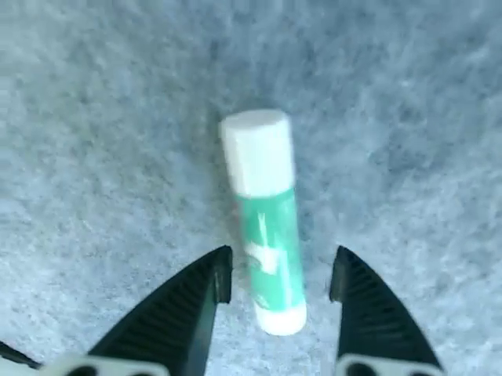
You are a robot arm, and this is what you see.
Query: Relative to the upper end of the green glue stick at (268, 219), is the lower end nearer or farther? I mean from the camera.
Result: farther
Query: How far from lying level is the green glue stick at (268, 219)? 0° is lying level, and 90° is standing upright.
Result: 0°
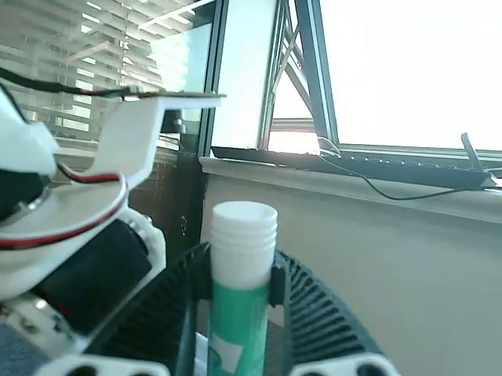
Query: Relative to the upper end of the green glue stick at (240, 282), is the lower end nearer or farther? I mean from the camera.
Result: farther
